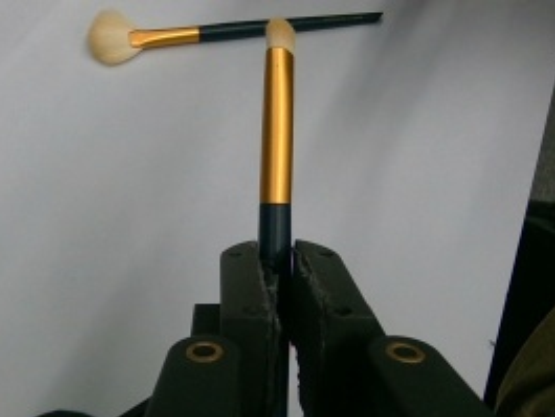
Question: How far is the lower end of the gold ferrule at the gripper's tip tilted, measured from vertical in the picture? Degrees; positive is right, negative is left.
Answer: -2

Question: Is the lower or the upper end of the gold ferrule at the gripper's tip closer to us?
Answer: The lower end

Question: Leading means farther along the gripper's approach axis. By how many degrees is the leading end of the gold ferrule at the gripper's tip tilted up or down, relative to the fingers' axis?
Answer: Up by 73°

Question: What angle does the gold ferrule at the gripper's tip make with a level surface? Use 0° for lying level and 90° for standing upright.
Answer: 20°

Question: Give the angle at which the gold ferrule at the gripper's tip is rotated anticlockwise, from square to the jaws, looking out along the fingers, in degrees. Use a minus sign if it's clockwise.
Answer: -2

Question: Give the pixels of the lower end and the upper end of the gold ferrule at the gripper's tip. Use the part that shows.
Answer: [274, 202] and [280, 47]

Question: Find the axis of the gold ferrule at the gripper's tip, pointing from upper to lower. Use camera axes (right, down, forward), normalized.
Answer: [-0.04, 1.00, -0.08]

